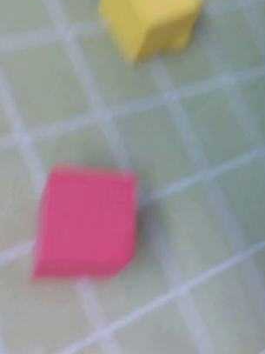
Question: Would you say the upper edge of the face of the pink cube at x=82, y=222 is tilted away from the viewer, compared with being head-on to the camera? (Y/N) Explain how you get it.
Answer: Normal (right, down, forward): x=0.19, y=-0.24, z=-0.95
Result: Y

